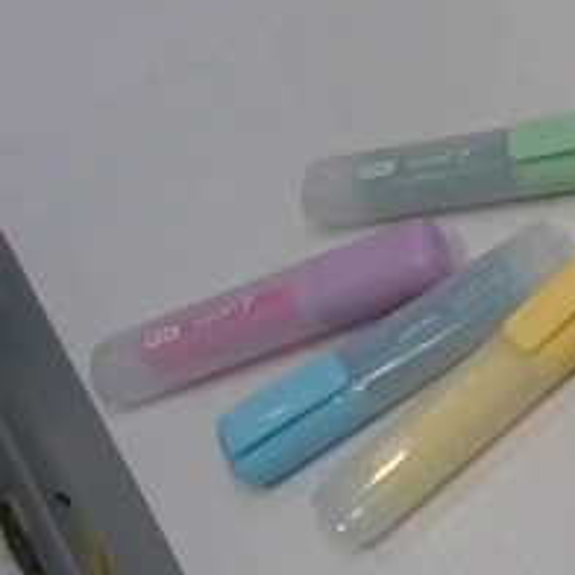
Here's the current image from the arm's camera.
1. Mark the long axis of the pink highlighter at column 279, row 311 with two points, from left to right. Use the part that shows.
column 91, row 386 and column 447, row 245
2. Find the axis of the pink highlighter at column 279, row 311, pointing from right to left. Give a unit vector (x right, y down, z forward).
[-0.79, 0.38, 0.47]
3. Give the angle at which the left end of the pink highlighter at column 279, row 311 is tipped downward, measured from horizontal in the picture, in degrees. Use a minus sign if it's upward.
22
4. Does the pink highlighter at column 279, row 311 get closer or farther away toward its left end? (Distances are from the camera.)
Farther away.
